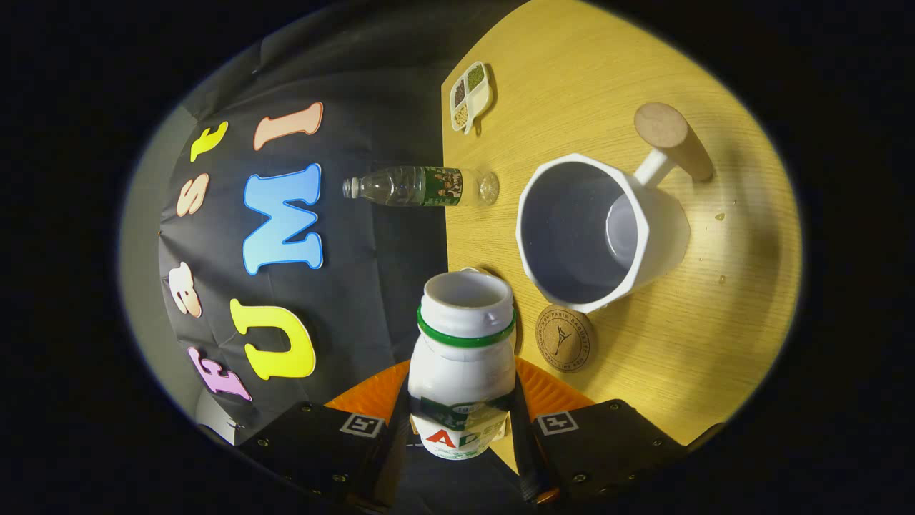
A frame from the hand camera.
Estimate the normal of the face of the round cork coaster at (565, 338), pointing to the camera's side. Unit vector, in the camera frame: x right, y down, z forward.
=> (-0.91, 0.11, -0.40)
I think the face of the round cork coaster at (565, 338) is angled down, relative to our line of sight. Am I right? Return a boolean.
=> True
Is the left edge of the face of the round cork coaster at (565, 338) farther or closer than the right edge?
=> Farther.
